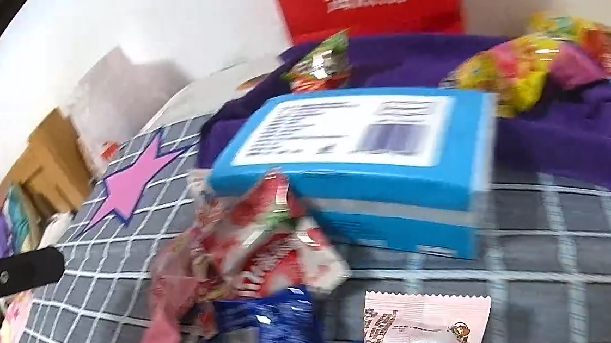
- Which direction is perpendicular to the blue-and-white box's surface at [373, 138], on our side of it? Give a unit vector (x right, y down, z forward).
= (-0.34, -0.71, -0.61)
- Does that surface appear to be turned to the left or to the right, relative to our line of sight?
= Left.
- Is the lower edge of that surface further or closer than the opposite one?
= Closer.
